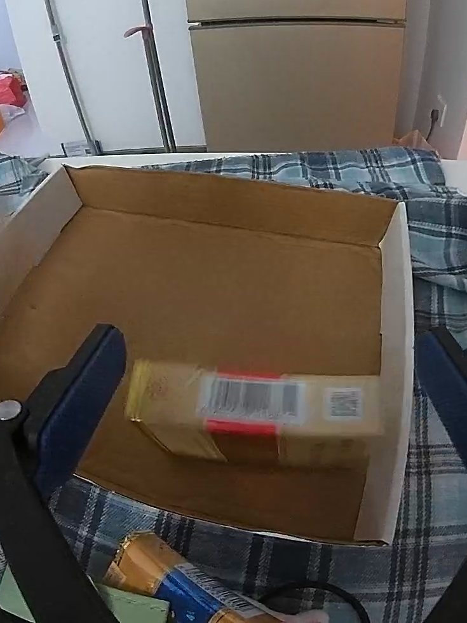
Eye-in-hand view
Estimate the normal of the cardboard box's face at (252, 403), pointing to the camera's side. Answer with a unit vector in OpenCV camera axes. [-0.08, -0.53, -0.84]
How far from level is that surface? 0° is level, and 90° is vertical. 2°
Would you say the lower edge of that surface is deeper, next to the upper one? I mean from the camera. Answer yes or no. no
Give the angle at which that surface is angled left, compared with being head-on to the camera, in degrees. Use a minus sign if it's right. 3
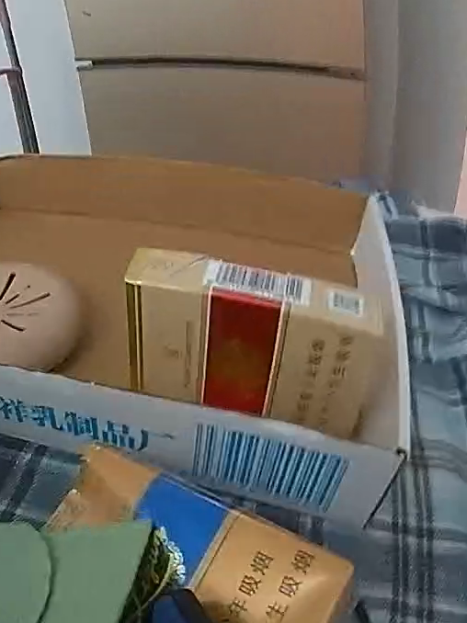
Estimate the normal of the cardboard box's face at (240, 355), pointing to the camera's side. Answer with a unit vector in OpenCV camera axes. [-0.16, 0.54, -0.83]
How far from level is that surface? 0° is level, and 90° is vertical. 89°
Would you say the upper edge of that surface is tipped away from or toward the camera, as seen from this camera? toward
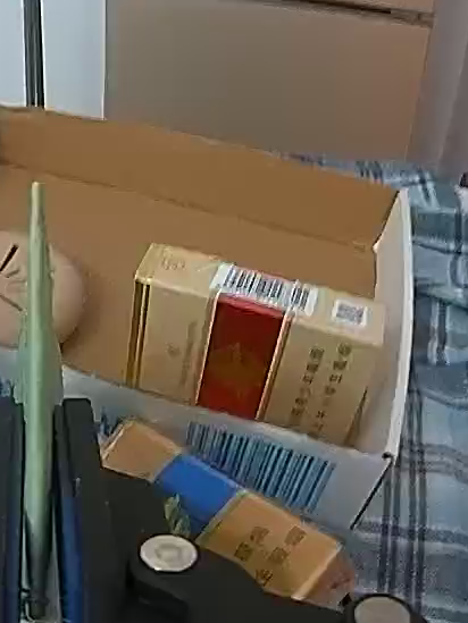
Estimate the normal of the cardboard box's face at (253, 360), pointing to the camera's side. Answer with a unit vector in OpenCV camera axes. [-0.22, 0.55, -0.80]
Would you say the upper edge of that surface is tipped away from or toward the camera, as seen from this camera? toward
